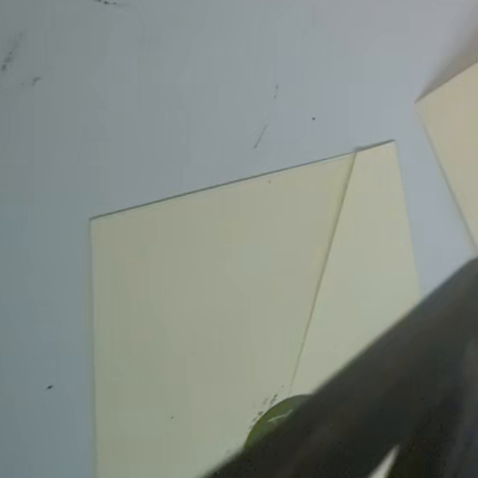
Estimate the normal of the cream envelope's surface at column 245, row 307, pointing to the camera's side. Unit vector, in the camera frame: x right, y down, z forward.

(-0.12, -0.15, -0.98)

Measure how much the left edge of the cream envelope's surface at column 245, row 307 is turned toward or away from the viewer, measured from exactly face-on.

away from the viewer by 6°

